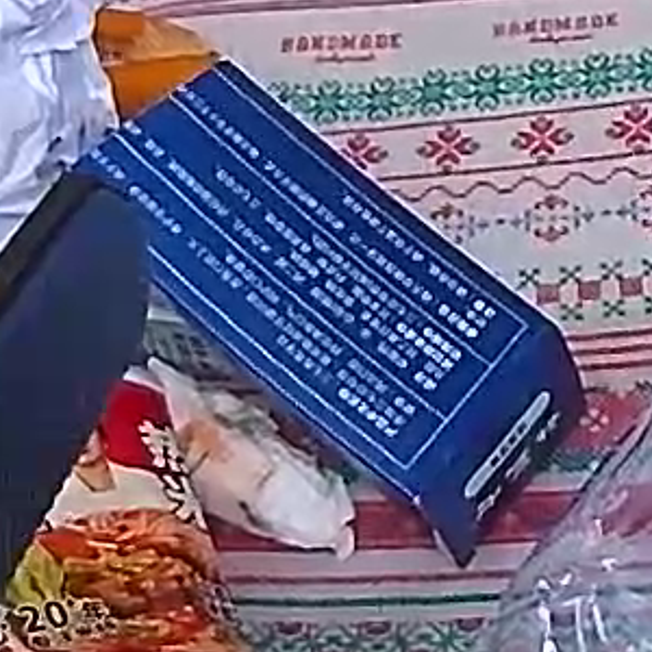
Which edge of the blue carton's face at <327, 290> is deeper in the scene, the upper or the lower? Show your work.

Normal (right, down, forward): (0.06, -0.32, -0.94)
Result: the upper edge

